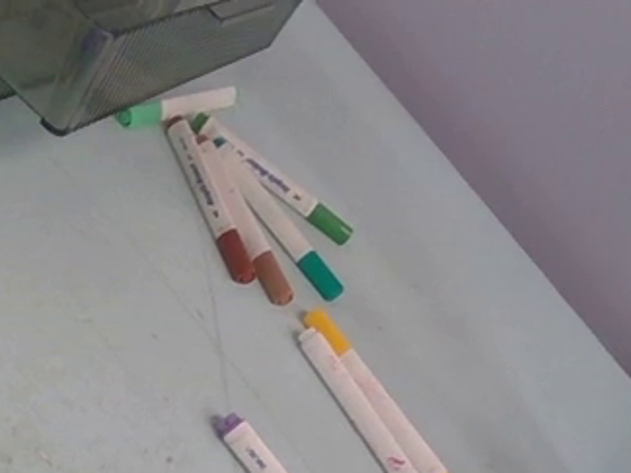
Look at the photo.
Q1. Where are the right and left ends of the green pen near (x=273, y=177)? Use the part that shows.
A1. (x=348, y=239) and (x=196, y=113)

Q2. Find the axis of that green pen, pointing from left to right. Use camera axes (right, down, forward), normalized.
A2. x=0.77, y=0.62, z=0.16

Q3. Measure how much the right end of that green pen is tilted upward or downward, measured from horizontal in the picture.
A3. downward by 40°

